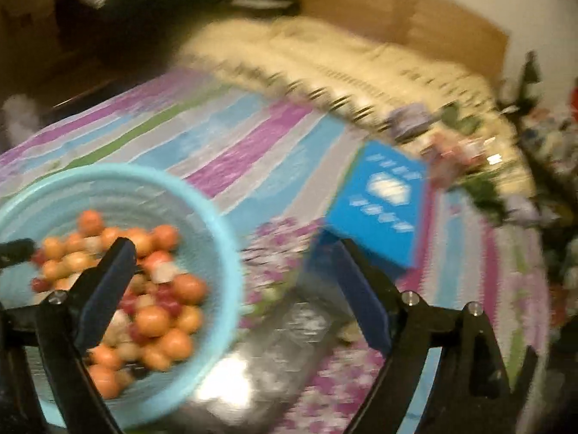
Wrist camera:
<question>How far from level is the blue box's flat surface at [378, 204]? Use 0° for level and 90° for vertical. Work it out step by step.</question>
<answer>Normal (right, down, forward): x=0.21, y=-0.66, z=-0.73
Up: x=0.20, y=-0.63, z=-0.75
Result: 2°</answer>
